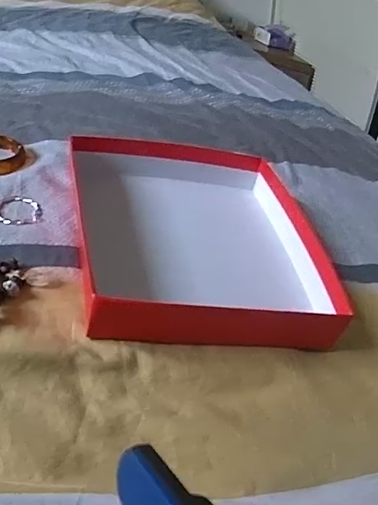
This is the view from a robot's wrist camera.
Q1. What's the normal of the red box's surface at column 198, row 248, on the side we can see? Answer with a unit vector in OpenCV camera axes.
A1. (0.27, -0.73, -0.62)

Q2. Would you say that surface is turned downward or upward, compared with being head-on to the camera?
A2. upward

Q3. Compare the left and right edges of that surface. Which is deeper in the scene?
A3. the right edge

